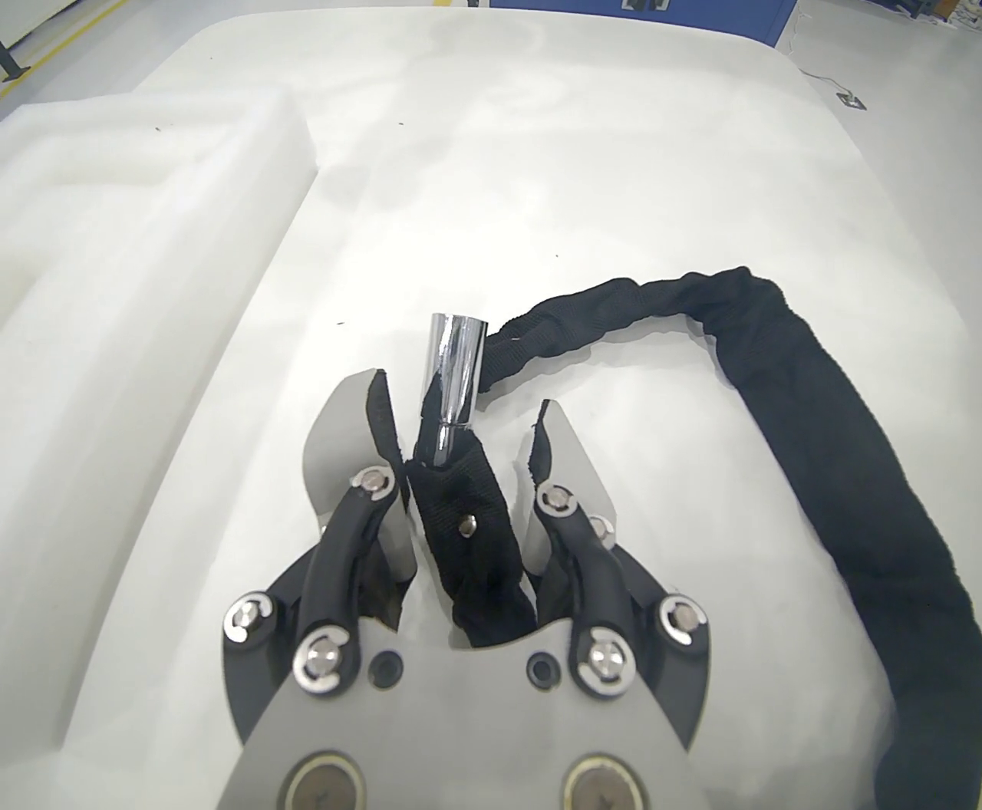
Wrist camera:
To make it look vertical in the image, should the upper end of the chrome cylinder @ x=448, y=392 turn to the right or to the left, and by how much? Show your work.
Ends: upper x=459, y=315; lower x=437, y=467
Result: turn it 8 deg to the left
